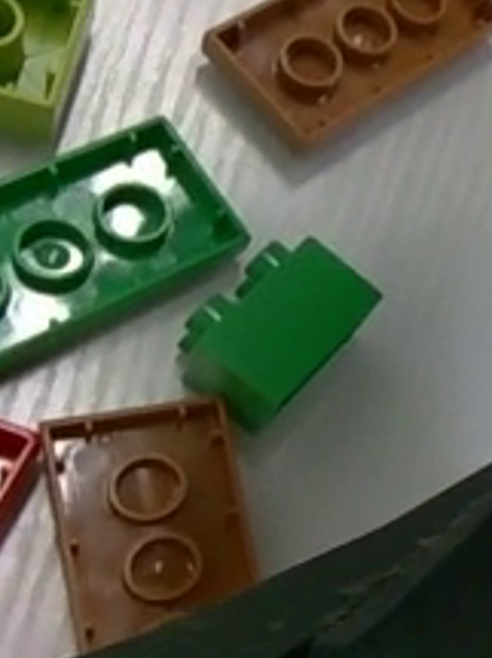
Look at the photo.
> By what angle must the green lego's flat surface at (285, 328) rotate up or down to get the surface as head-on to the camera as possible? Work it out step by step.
Normal (right, down, forward): x=0.12, y=-0.25, z=-0.96
Result: Turn it down by 15°
